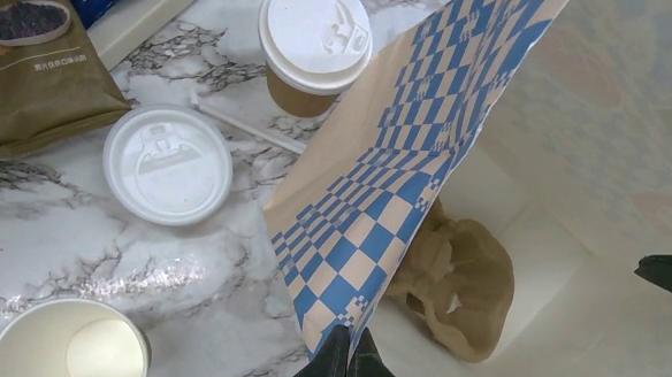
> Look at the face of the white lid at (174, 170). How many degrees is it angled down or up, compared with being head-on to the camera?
up by 9 degrees
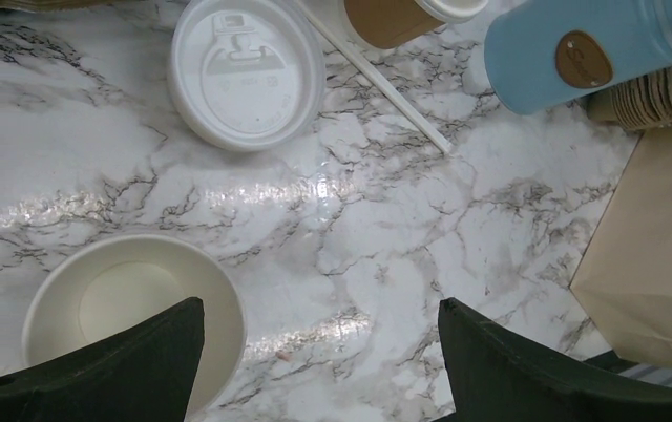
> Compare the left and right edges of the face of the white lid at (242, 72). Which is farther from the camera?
right
